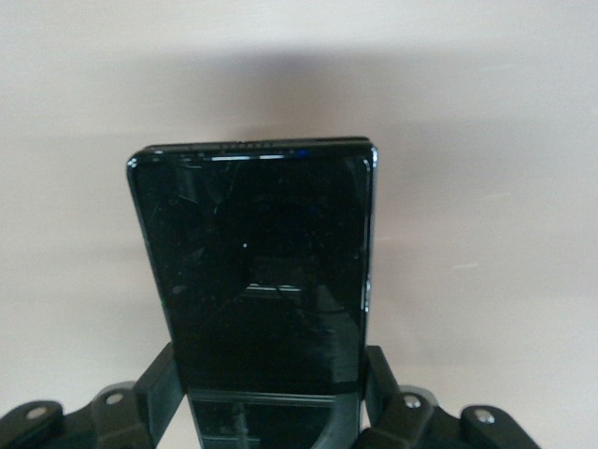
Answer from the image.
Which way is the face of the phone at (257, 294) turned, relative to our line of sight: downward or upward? downward
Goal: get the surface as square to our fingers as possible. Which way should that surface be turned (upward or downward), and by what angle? turn it upward by 17°
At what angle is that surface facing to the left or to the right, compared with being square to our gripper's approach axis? to the left by 2°
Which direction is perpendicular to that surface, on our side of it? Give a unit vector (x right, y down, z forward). [-0.03, 0.40, -0.91]
